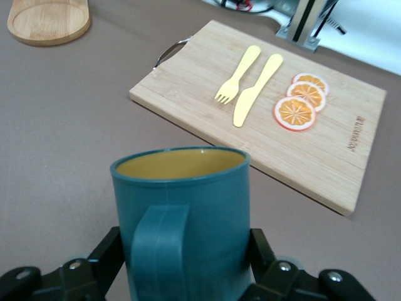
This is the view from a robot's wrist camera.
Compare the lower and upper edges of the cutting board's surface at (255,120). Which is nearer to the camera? lower
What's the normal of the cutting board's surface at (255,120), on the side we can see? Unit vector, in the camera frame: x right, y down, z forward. [0.06, -0.53, -0.84]
